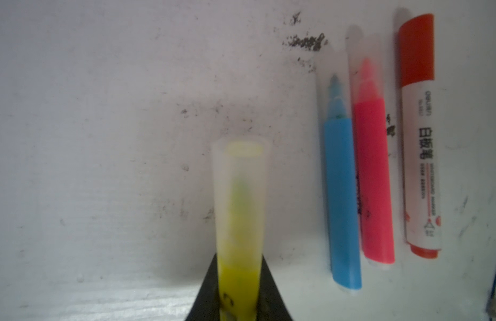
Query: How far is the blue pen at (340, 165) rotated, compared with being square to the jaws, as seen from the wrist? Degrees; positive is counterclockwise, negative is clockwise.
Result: 3
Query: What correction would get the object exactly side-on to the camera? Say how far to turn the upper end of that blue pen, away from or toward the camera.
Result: Turn it 4° away from the camera.
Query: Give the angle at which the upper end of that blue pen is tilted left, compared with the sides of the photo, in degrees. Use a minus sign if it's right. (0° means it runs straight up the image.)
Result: 3
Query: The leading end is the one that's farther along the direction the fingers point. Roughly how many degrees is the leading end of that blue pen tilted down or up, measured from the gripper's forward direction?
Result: 63° up.
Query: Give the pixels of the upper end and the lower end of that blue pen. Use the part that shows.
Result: (334, 48) and (346, 289)
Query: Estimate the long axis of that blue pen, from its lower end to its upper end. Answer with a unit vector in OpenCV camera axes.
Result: x=-0.05, y=-1.00, z=-0.01
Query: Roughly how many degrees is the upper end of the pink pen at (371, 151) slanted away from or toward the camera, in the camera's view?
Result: 1° toward the camera.
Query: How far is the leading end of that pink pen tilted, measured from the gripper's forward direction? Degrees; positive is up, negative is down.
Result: 63
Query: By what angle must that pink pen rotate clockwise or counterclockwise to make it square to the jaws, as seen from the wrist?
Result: Turn it 5° clockwise.
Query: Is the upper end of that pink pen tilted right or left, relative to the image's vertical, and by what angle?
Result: 5° left.
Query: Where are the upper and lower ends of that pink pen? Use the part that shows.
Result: (362, 38) and (381, 267)
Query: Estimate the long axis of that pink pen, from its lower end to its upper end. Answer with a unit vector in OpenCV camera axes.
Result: x=-0.08, y=-1.00, z=-0.01
